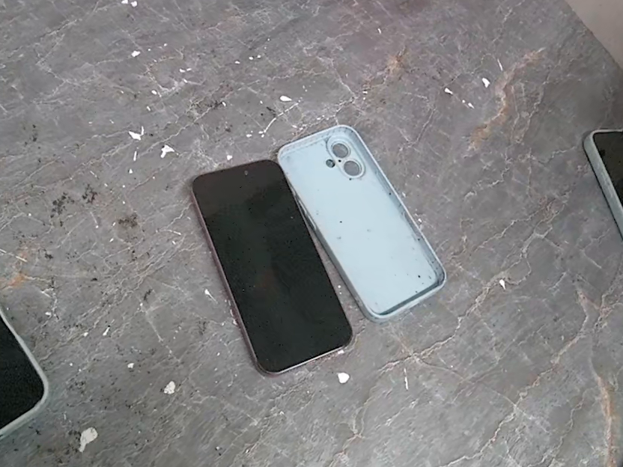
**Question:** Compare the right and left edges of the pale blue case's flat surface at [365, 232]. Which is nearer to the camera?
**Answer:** the left edge

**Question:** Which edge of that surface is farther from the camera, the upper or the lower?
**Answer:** the upper edge

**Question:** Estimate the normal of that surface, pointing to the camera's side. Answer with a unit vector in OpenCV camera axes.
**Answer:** [0.23, -0.50, -0.83]

